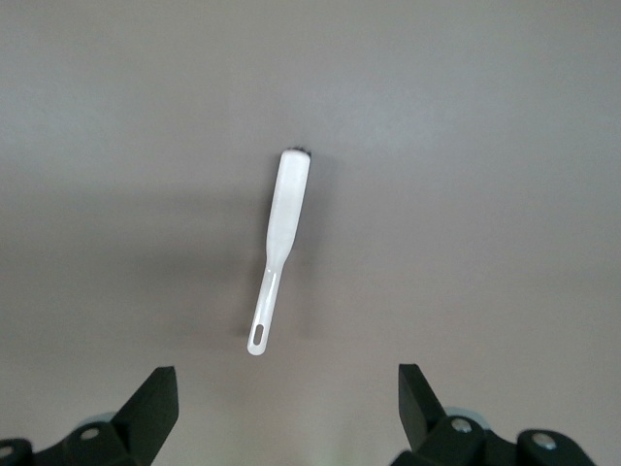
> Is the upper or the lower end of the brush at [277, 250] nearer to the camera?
Upper.
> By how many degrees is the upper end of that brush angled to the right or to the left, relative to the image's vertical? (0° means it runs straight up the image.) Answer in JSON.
{"direction": "right", "degrees": 12}
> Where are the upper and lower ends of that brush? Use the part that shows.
[298, 149] and [255, 355]
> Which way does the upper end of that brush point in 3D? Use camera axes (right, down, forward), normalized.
(0.22, -0.95, -0.22)
